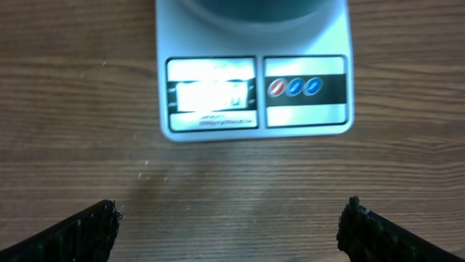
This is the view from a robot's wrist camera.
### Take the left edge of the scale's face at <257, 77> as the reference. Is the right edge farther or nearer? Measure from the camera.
farther

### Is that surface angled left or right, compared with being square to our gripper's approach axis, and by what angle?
6° right

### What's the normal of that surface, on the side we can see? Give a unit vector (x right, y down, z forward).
[0.08, 0.01, -1.00]

